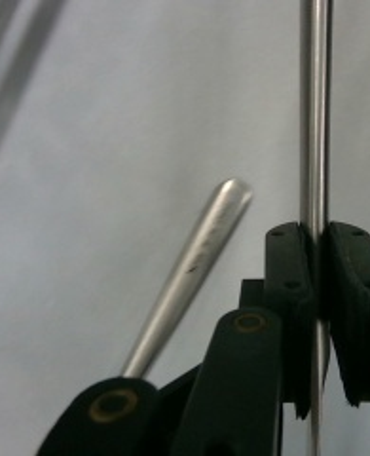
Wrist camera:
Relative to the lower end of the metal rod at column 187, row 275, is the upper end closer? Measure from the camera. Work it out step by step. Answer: Ends: upper column 240, row 181; lower column 129, row 378
Axis, lower to upper (right, down, forward): [0.48, -0.87, -0.08]
Result: yes
